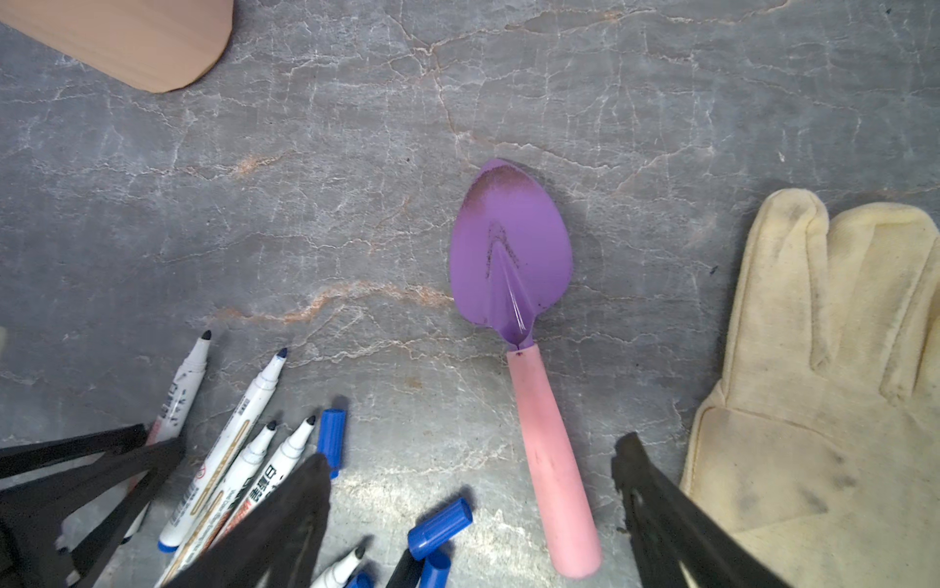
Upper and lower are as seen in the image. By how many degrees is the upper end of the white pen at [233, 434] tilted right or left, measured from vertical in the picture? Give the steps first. Ends: upper [285, 347]; lower [163, 551]
Result: Right by 31 degrees
